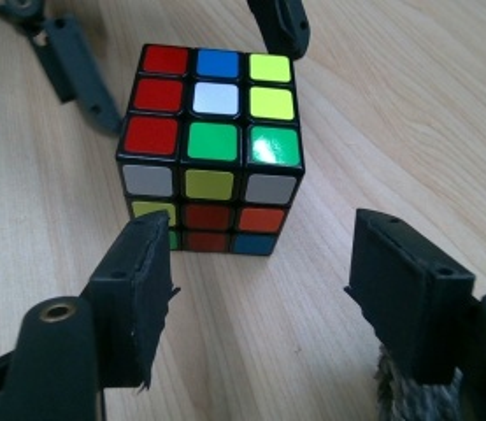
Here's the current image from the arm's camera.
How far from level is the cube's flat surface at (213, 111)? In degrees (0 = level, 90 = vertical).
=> 2°
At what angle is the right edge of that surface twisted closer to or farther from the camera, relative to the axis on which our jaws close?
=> 4° farther
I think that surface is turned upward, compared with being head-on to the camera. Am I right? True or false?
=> true
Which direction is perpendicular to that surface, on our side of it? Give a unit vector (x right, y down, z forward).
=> x=0.11, y=-0.50, z=-0.86
